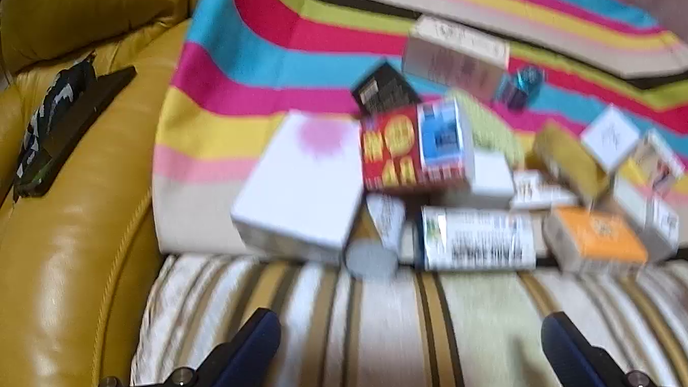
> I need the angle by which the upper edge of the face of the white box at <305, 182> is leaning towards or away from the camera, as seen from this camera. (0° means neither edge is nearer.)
Away by 38°
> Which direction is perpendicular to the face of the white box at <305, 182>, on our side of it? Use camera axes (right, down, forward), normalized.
[0.00, -0.58, -0.81]
